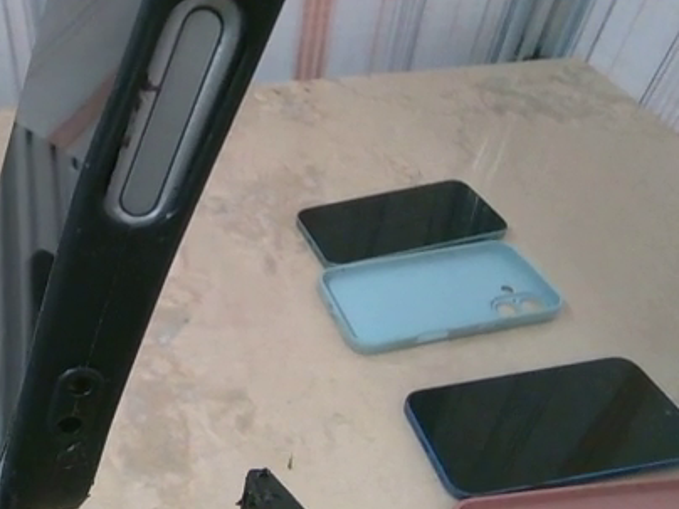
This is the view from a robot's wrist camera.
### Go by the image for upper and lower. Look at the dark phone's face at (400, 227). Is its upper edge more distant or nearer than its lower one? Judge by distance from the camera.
More distant

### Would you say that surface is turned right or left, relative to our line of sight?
Right

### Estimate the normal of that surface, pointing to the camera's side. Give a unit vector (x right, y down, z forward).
[0.14, -0.74, -0.65]

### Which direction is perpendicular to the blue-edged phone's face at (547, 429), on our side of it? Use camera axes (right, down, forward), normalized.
[0.14, -0.75, -0.65]

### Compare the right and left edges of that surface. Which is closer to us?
Left

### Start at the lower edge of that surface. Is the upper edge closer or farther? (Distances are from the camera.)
Farther

